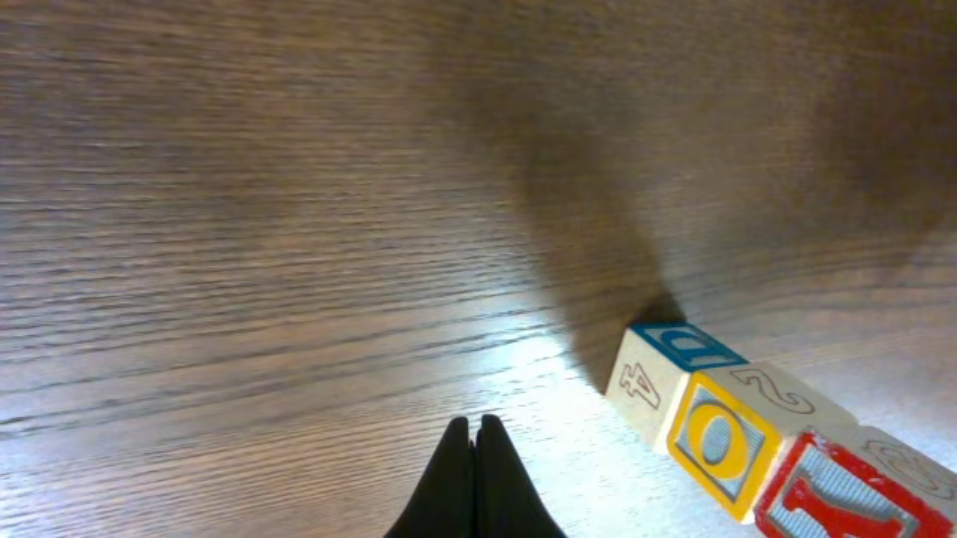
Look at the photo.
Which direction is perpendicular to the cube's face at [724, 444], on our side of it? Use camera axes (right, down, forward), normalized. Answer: (-0.91, -0.08, -0.40)
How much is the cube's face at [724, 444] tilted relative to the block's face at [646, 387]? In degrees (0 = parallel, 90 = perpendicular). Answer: 4 degrees.
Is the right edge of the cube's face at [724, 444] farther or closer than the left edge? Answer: Closer.
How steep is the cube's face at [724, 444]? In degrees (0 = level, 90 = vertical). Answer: 90 degrees.
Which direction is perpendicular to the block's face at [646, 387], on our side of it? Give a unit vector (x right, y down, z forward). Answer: (-0.92, -0.01, -0.40)
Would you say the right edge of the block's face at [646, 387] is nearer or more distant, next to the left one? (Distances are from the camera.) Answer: Nearer.
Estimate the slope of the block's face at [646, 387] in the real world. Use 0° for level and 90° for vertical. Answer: 89 degrees.
